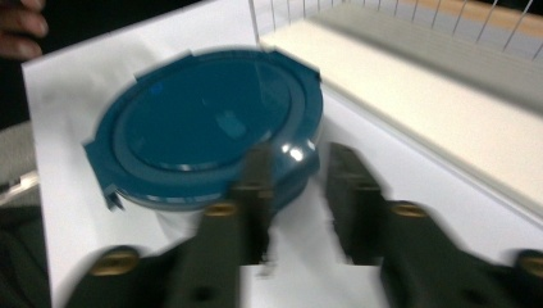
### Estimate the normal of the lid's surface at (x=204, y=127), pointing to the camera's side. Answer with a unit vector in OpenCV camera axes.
x=-0.12, y=-0.66, z=-0.75

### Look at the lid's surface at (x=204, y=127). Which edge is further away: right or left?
Left

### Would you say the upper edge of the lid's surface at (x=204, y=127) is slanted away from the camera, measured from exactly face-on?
Yes

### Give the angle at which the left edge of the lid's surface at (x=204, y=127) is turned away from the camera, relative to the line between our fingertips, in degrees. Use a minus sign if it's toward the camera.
7

